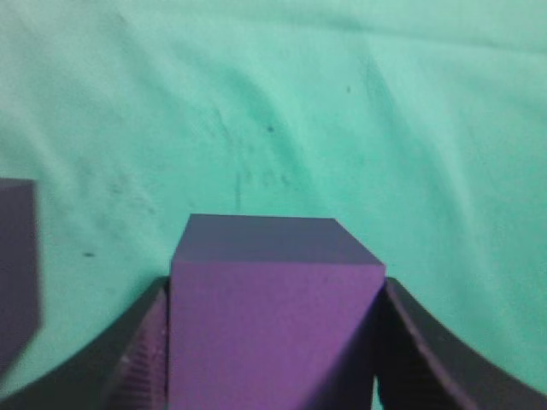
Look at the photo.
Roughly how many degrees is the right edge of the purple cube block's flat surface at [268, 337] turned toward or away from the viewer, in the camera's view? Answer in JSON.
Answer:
{"direction": "away", "degrees": 7}
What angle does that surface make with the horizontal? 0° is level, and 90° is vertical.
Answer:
1°
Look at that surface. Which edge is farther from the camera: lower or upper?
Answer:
The lower edge
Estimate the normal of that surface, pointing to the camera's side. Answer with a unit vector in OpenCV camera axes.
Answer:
(0.12, 0.16, -0.98)
